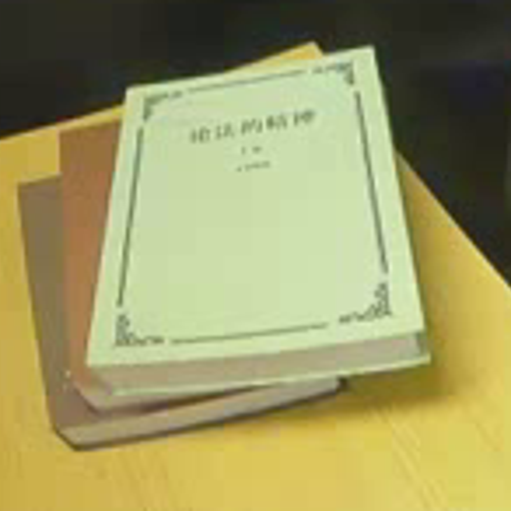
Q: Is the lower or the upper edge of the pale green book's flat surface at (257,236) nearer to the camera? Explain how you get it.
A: Normal (right, down, forward): x=-0.32, y=-0.58, z=-0.75
Result: Lower
